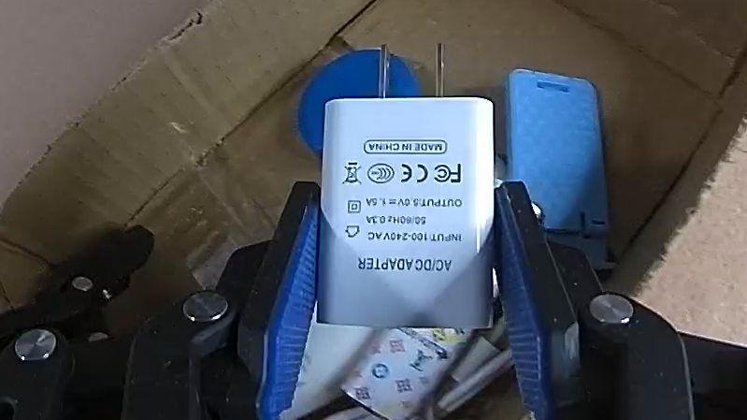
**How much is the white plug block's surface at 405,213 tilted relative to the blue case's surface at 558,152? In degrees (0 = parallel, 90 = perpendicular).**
21°

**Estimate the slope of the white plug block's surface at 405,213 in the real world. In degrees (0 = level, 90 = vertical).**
11°

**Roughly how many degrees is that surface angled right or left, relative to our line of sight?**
left by 6°

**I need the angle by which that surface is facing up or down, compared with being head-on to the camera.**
up by 8°

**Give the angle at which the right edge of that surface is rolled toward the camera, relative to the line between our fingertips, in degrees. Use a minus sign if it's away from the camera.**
6

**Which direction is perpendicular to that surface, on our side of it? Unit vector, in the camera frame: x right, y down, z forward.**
[-0.15, -0.14, -0.98]

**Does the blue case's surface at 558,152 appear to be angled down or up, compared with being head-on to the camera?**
up

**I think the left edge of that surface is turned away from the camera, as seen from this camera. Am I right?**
no

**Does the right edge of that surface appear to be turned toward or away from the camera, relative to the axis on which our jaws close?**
away

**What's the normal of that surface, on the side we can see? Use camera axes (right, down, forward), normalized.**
[0.16, -0.32, -0.94]

